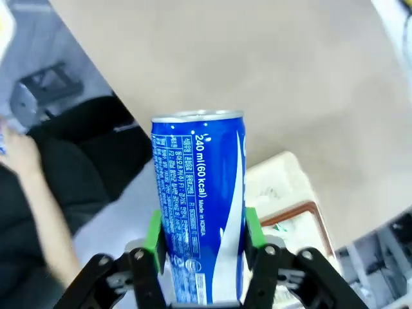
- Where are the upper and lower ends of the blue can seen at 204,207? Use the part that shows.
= 197,110 and 212,303
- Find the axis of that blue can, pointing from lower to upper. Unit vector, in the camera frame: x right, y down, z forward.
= [-0.07, -0.98, -0.18]
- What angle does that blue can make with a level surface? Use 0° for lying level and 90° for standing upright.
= 12 degrees
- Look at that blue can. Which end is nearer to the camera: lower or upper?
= the upper end
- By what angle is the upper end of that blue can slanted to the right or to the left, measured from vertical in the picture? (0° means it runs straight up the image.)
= to the left by 4 degrees
